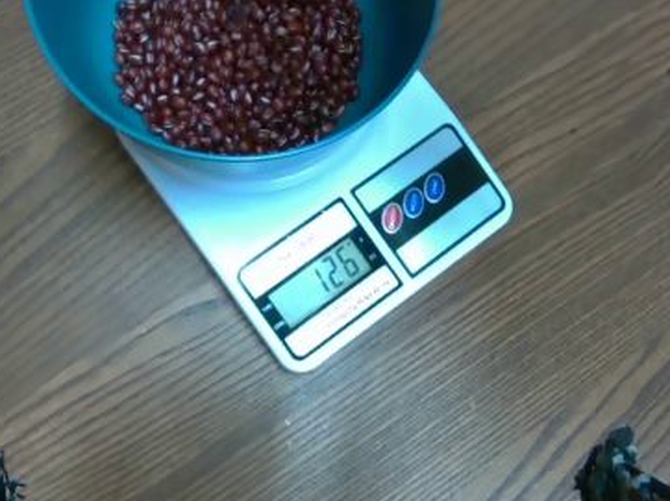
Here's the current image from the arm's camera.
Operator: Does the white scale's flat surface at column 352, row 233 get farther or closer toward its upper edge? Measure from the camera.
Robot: farther
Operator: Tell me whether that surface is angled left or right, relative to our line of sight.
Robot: right
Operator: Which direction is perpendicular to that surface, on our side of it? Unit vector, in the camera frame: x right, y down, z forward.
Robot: (0.19, -0.12, -0.97)
